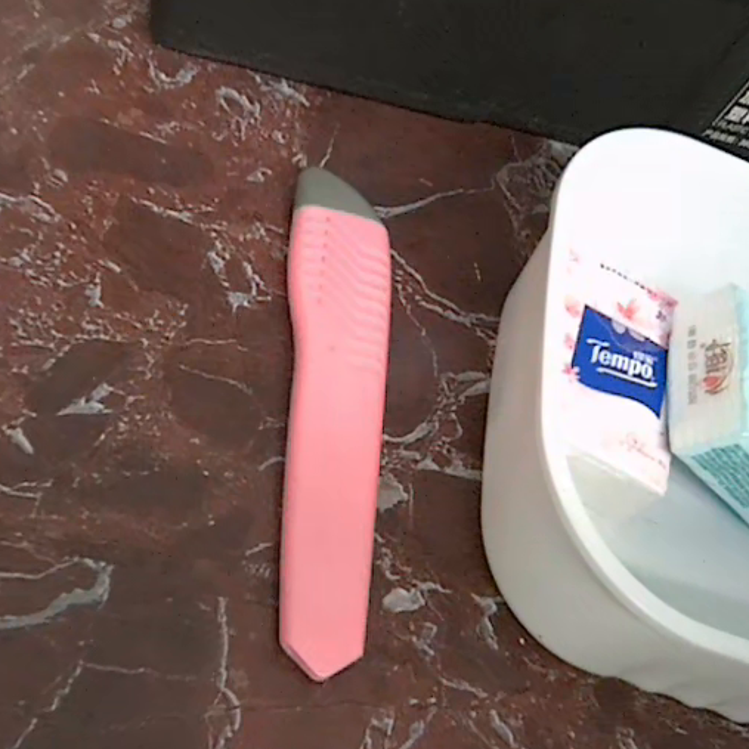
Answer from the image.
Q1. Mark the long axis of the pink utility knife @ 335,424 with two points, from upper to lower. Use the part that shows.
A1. 350,170 and 320,680

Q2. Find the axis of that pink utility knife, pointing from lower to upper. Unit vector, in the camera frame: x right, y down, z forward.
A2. (0.04, -0.88, 0.47)

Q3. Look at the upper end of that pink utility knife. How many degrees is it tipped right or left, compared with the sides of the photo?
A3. 3 deg right

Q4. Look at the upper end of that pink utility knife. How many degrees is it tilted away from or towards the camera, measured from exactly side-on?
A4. 26 deg away from the camera

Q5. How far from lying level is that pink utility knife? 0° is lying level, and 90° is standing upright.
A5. 4 deg

